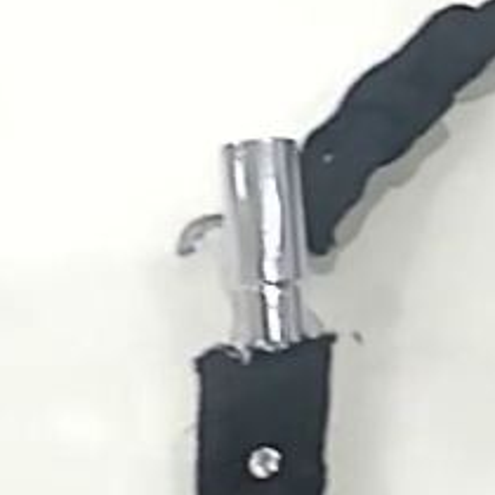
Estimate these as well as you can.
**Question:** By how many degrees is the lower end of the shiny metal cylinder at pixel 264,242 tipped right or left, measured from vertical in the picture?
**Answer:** Right by 3 degrees.

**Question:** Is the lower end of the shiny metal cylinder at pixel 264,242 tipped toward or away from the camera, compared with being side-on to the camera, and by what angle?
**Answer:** Toward by 3 degrees.

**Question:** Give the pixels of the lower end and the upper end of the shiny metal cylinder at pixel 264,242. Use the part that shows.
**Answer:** 269,348 and 258,138

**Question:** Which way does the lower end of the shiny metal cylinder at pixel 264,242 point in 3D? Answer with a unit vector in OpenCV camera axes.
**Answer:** (0.05, 1.00, -0.05)

